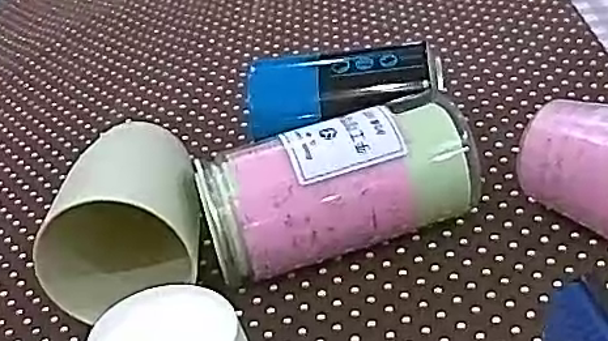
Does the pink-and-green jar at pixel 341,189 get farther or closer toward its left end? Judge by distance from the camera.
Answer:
Closer.
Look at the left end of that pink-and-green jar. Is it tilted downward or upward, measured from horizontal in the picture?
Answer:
Down.
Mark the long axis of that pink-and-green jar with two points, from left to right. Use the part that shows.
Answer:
208,229 and 472,146
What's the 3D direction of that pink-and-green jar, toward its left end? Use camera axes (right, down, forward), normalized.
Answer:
x=-0.94, y=0.29, z=-0.16
